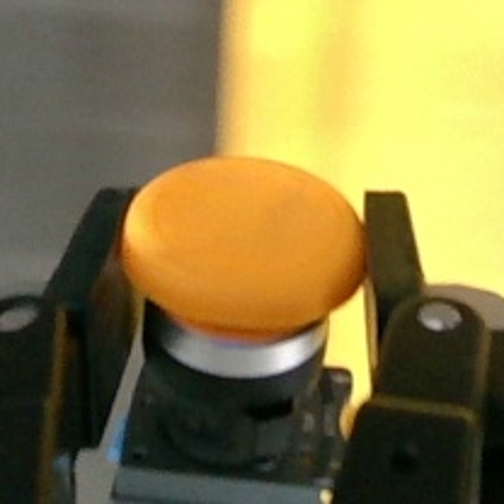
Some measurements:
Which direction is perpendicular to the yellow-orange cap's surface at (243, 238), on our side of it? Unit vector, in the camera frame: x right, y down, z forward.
(0.04, -0.71, -0.71)

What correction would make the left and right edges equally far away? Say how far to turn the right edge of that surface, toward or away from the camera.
Turn it toward the camera by 2°

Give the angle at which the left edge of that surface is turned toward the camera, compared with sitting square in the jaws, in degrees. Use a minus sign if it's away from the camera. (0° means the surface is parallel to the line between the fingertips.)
4

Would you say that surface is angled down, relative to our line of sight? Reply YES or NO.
NO

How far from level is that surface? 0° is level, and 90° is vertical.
83°

